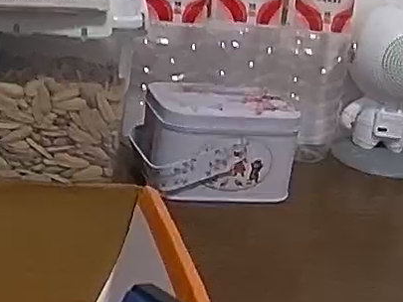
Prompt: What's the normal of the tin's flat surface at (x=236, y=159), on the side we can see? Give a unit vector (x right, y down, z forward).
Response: [0.32, 0.28, -0.90]

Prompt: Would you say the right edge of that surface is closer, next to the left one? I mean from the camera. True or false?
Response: false

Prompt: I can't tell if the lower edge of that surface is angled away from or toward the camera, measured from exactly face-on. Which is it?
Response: away

